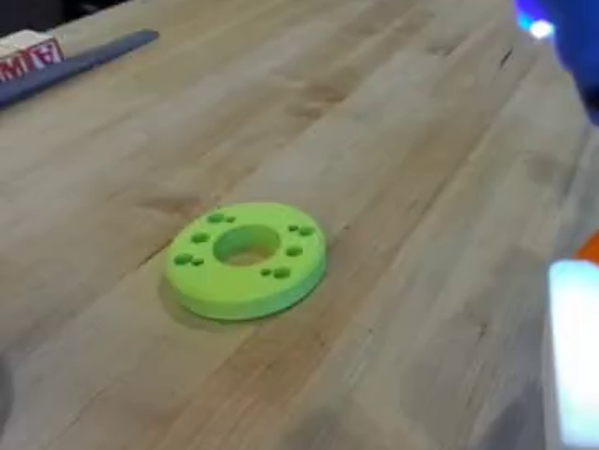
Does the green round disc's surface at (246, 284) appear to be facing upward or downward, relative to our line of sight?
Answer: Up
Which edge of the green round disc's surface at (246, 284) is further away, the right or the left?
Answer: Left
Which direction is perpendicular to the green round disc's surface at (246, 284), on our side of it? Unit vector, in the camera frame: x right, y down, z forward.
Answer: (-0.10, -0.76, -0.64)
